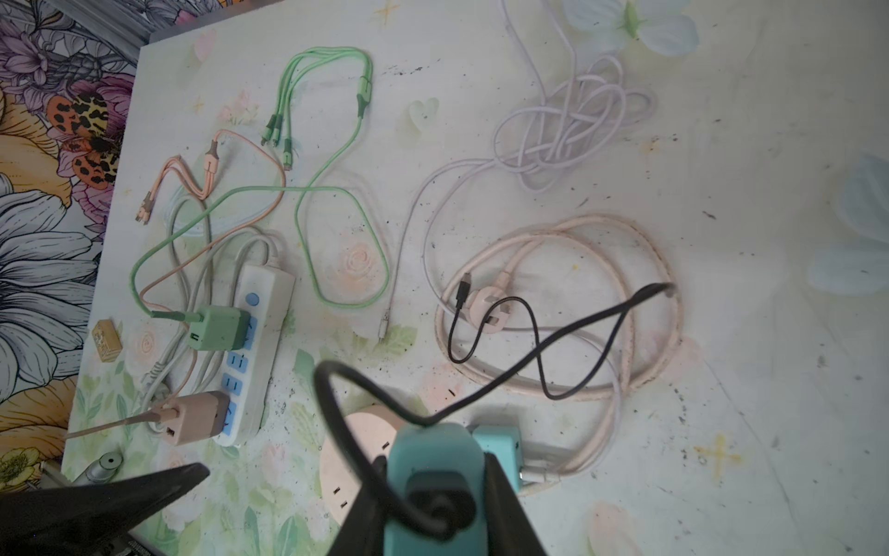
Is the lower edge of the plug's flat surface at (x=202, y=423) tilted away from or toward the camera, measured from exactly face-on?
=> away
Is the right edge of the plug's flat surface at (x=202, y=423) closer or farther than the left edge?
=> farther
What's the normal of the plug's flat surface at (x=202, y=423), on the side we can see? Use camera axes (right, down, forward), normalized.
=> (0.89, 0.19, -0.41)
